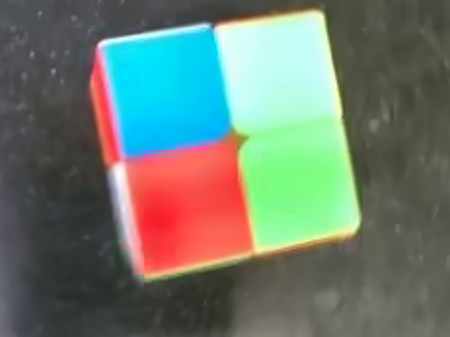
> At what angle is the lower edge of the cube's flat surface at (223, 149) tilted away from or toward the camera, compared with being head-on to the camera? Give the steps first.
Normal (right, down, forward): (0.19, -0.04, -0.98)
Result: toward the camera by 4°
